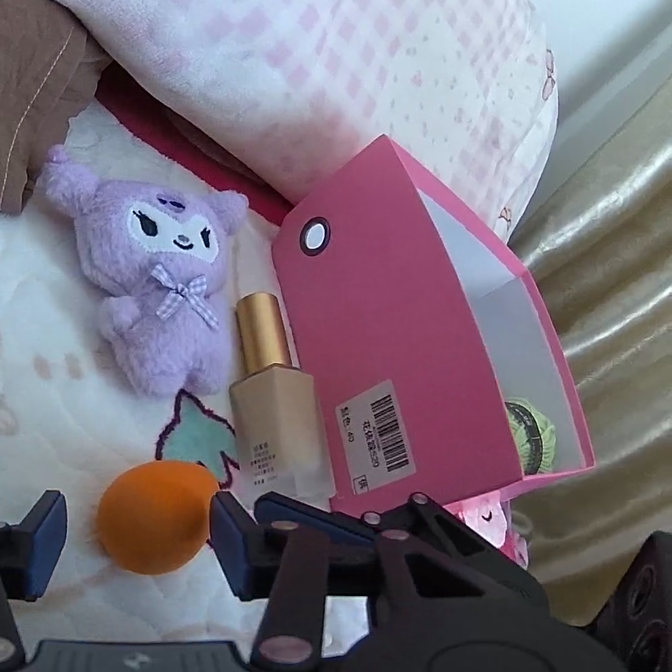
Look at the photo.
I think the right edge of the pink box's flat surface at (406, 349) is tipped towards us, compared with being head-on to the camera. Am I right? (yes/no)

yes

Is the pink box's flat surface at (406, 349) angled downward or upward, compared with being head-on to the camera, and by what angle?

11 degrees up

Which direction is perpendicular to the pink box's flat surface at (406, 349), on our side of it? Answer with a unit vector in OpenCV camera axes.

(-0.61, -0.18, -0.77)

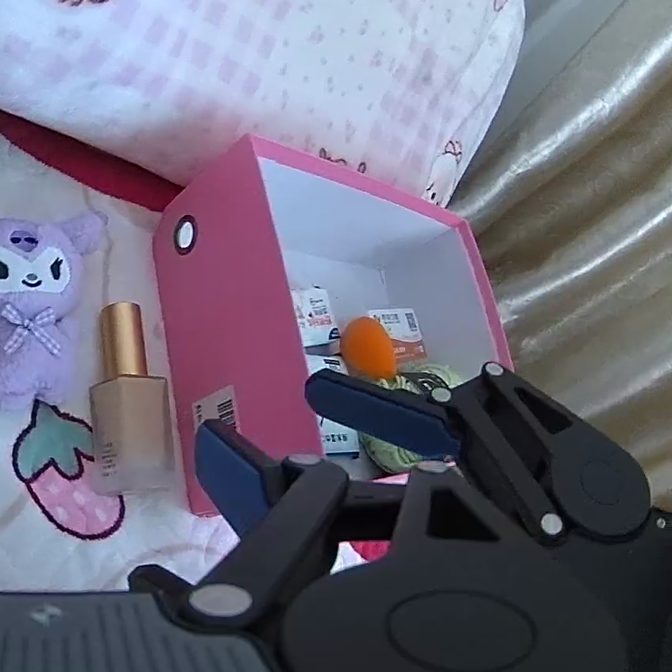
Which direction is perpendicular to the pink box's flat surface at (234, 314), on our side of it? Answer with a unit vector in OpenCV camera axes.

(-0.63, -0.07, -0.78)

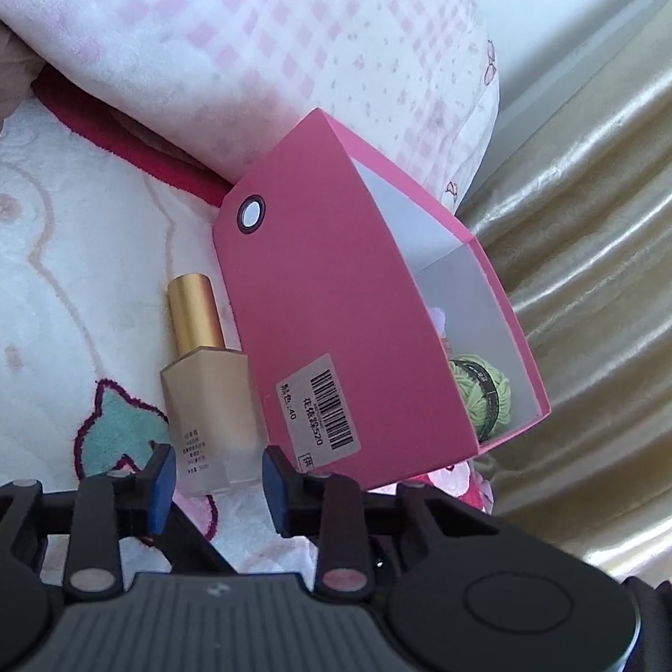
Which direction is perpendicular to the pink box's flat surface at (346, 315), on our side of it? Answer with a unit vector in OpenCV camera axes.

(-0.58, -0.10, -0.81)

